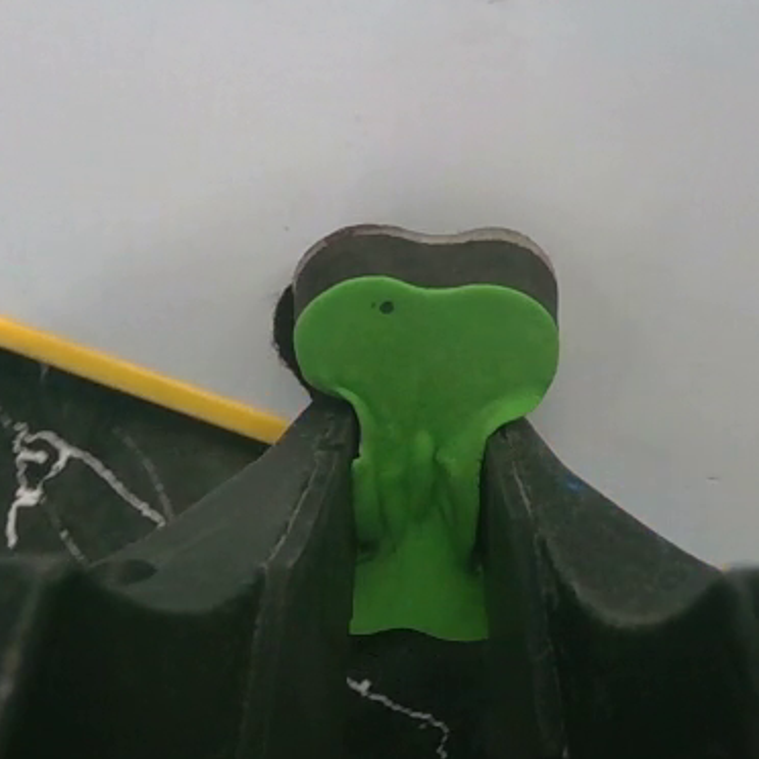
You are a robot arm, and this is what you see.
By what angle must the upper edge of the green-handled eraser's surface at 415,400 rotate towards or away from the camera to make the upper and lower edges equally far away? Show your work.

Normal (right, down, forward): (-0.01, 0.41, -0.91)
Result: turn it away from the camera by 25°

